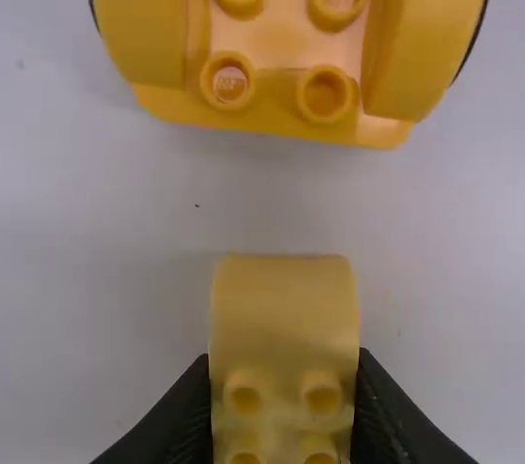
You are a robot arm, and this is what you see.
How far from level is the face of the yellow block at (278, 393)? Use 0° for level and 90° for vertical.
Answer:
8 deg
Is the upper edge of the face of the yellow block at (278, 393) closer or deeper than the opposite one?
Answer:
closer
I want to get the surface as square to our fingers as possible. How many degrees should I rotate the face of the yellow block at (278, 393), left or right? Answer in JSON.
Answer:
{"turn": "left", "degrees": 1}
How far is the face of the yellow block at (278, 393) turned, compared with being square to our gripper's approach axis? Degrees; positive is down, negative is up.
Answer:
-19
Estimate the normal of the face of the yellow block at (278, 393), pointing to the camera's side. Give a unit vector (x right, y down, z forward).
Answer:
[-0.03, 0.11, -0.99]
